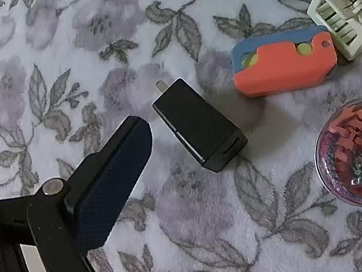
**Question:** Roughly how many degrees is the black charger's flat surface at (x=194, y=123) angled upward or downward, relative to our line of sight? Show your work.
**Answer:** Normal (right, down, forward): (-0.30, -0.27, -0.92)
Result: 18° up

